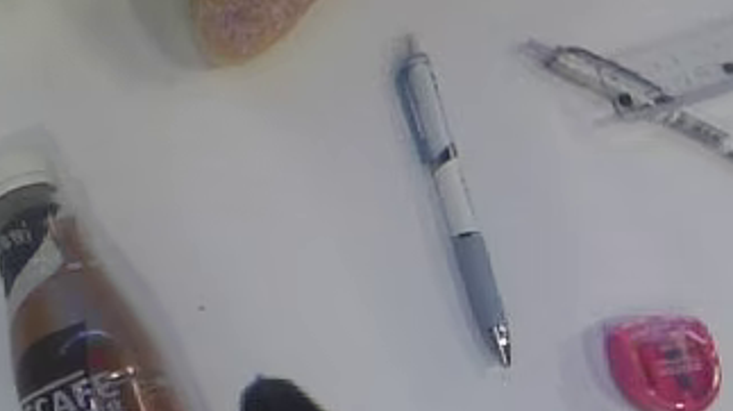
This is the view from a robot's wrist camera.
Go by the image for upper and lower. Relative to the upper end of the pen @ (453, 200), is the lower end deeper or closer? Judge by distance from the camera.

closer

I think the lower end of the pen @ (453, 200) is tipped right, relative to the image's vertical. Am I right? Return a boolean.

true

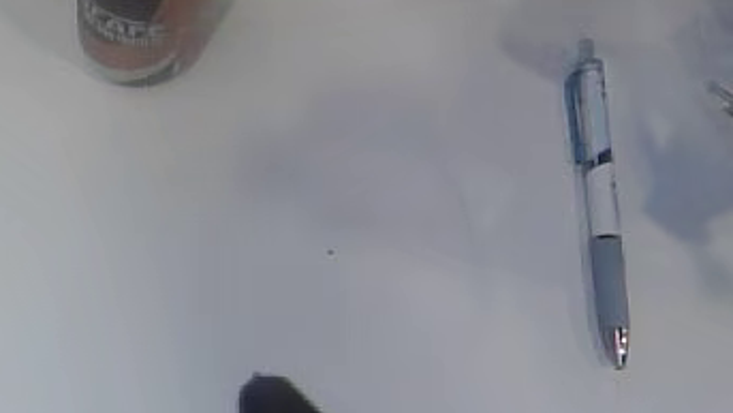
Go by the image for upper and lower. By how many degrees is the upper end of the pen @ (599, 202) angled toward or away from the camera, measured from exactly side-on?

19 degrees away from the camera

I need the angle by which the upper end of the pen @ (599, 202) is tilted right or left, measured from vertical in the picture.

7 degrees left

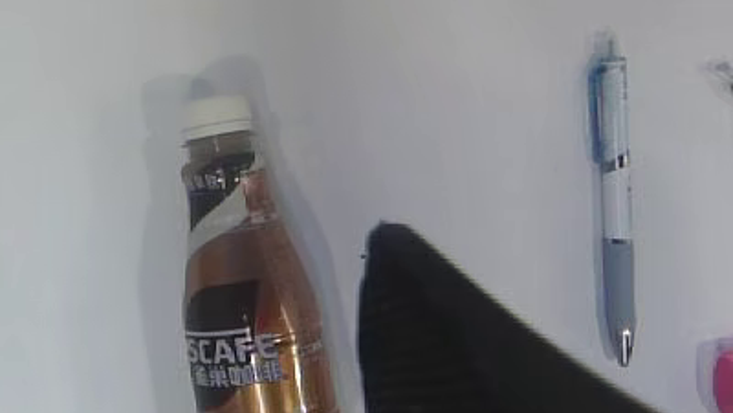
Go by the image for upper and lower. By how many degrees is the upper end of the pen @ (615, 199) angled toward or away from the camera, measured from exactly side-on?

1 degree toward the camera

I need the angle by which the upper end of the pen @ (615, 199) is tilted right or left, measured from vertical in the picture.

2 degrees left

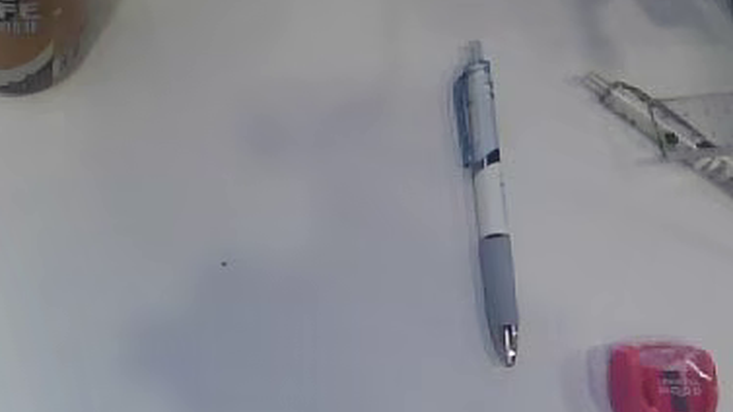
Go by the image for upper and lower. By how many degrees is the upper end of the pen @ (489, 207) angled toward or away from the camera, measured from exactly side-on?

23 degrees away from the camera

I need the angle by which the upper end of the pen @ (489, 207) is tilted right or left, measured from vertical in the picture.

8 degrees left

